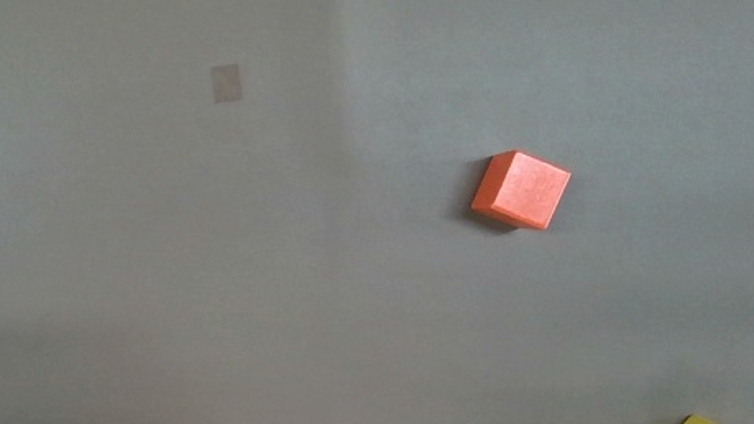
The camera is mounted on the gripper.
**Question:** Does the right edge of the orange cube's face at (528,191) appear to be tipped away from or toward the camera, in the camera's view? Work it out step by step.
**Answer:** Normal (right, down, forward): (0.19, 0.01, -0.98)
Result: away

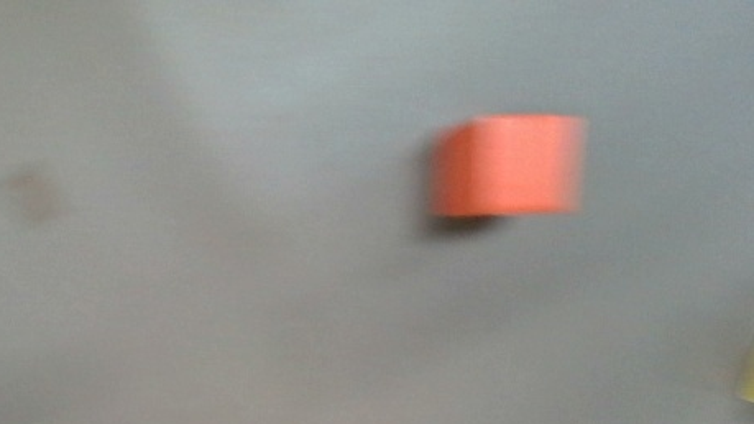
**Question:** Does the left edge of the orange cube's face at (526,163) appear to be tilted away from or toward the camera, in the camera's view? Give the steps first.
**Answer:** Normal (right, down, forward): (0.39, -0.02, -0.92)
Result: toward

